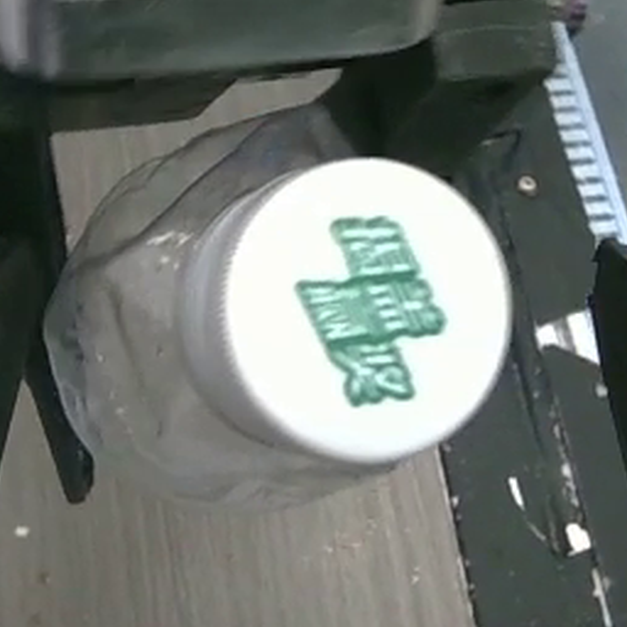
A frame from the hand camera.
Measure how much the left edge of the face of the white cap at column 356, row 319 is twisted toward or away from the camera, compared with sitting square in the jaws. 11 degrees toward
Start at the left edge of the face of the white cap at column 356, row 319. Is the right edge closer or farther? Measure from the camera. farther
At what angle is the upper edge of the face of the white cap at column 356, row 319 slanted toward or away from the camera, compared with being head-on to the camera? 3 degrees away
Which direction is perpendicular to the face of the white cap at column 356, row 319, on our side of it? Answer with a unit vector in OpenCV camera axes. x=0.19, y=-0.06, z=-0.98
